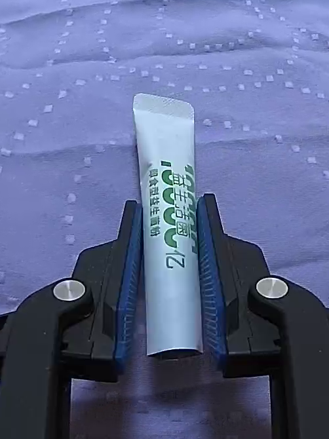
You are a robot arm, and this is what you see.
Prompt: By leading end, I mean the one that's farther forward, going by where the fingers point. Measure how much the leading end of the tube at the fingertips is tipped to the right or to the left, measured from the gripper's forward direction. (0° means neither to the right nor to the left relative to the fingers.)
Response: left by 2°

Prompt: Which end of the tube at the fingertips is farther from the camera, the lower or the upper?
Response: upper

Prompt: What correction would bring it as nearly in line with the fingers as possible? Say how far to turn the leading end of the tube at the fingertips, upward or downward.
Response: turn it down by 27°

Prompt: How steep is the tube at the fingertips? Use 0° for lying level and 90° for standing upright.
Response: 7°

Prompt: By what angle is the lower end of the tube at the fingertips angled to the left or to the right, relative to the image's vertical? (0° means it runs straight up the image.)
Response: right by 3°

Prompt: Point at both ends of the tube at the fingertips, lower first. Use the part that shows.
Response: (175,358) and (163,92)

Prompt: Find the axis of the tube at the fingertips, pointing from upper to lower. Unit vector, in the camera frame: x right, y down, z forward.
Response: [0.03, 0.84, -0.54]

